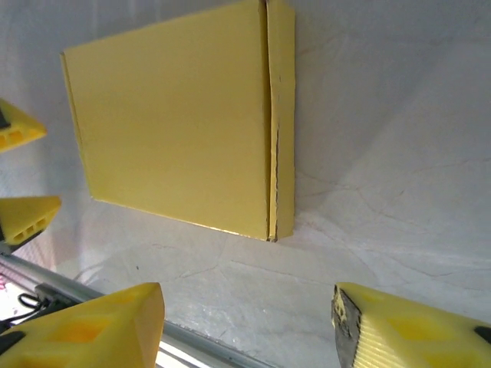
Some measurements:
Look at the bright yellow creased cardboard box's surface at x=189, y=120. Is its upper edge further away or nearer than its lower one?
nearer
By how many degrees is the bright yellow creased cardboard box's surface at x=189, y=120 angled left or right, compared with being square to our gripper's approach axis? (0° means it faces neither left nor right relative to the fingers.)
33 degrees left
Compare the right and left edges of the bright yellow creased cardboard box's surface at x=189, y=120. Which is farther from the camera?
left
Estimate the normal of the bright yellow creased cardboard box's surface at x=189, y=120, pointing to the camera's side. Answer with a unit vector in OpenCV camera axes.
x=-0.55, y=0.27, z=-0.79
